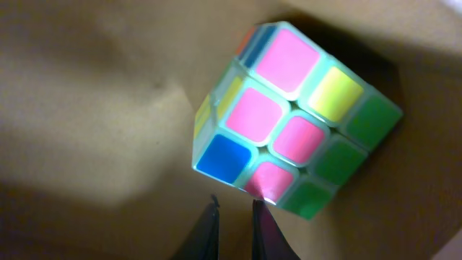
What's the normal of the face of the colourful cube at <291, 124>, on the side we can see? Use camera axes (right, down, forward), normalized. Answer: [0.08, 0.36, -0.93]
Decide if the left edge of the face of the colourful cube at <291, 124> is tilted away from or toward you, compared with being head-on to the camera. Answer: Toward
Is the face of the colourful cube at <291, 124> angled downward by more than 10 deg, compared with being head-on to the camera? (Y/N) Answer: Y
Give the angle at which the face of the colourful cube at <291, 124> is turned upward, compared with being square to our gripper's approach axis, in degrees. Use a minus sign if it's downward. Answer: 4
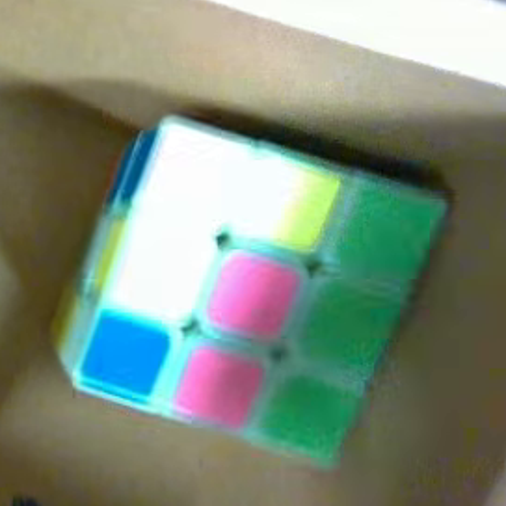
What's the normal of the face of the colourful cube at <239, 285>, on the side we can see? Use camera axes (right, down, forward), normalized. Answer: [0.38, 0.05, -0.92]
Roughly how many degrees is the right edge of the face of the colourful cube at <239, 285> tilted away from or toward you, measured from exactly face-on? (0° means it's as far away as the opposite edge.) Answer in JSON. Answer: {"direction": "away", "degrees": 21}
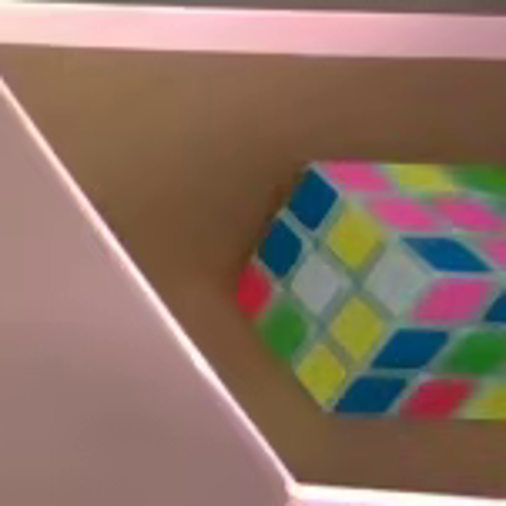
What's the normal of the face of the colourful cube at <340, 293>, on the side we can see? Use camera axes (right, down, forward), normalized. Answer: [-0.79, 0.02, -0.61]
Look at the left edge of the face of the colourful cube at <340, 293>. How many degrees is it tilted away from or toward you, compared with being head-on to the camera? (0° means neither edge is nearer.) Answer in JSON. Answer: {"direction": "away", "degrees": 49}
